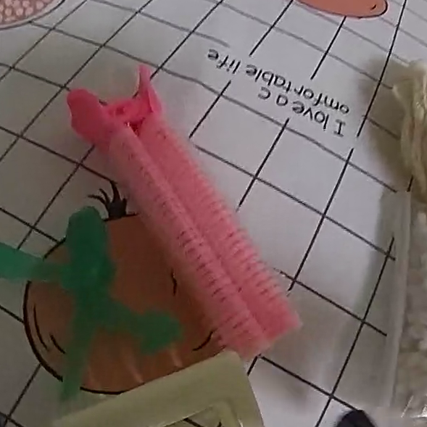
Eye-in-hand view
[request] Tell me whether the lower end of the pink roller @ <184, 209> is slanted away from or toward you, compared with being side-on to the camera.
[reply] toward
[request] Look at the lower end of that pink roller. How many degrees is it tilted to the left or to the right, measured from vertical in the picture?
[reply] right by 33 degrees
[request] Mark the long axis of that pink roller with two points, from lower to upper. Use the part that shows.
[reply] <268, 347> and <95, 75>
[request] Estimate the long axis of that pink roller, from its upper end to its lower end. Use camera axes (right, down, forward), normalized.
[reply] (0.52, 0.80, -0.32)
